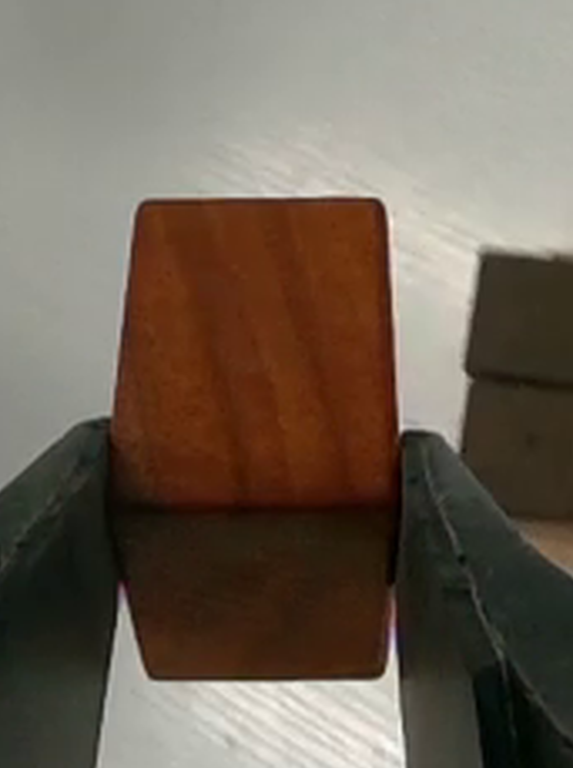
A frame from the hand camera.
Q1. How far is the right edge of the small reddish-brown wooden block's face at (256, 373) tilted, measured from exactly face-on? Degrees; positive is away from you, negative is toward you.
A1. -1

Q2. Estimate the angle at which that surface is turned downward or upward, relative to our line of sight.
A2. 31° upward

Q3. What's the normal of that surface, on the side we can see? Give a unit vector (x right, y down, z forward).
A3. [0.00, -0.51, -0.86]

